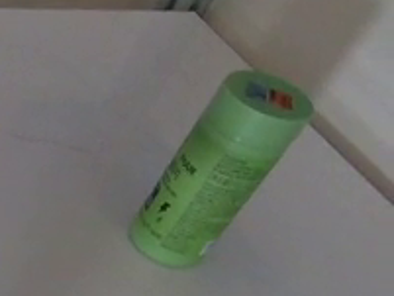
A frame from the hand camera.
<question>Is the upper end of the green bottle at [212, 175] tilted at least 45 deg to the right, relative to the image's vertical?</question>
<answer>No.</answer>
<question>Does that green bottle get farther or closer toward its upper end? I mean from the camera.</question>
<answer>Closer.</answer>
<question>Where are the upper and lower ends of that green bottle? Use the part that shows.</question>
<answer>[281, 80] and [152, 258]</answer>
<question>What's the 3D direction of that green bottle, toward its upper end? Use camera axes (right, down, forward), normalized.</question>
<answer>(0.46, -0.78, -0.42)</answer>
